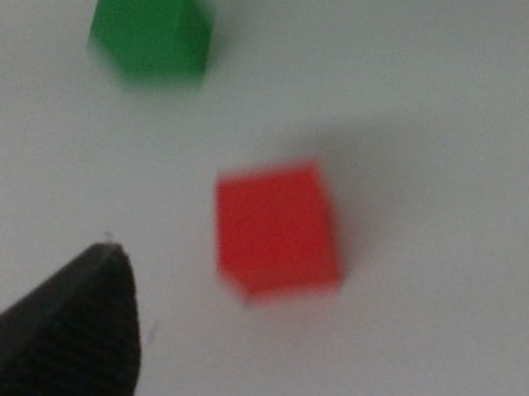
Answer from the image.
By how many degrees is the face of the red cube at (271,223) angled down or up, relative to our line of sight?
24 degrees up
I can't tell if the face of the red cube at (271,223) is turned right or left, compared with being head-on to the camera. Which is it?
left
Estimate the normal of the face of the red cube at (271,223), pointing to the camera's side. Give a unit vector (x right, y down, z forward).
x=-0.22, y=-0.42, z=-0.88
